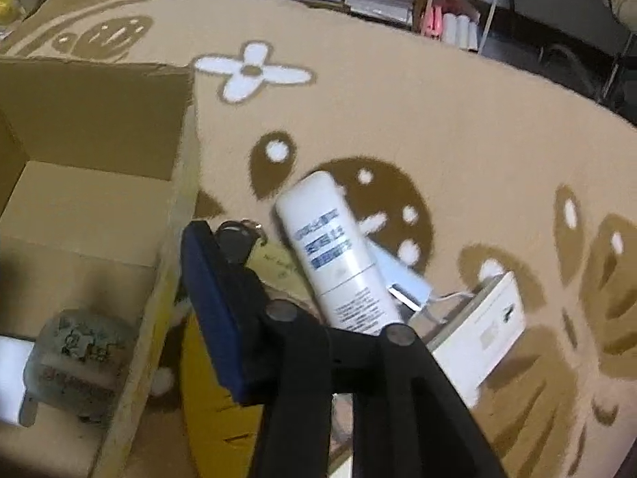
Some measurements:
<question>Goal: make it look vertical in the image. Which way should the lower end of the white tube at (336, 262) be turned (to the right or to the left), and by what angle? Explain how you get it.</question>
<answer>Ends: lower (373, 339); upper (294, 185)
Result: Turn it left by 27°.</answer>
